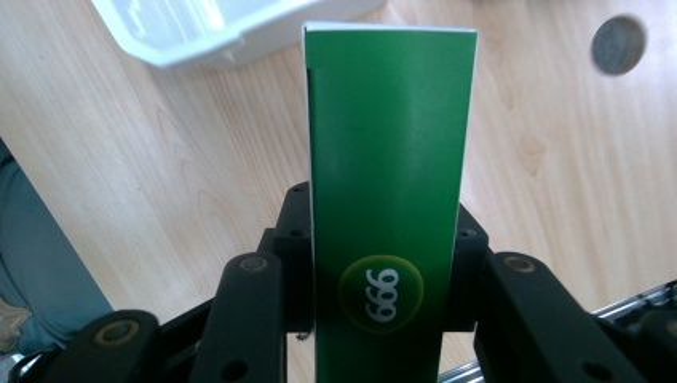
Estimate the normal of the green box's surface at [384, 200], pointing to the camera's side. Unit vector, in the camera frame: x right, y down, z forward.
x=0.00, y=0.29, z=-0.96
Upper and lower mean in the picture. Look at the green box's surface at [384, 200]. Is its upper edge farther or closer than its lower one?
Closer.
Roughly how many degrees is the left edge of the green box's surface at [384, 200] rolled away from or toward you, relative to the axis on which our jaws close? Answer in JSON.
{"direction": "none", "degrees": 0}
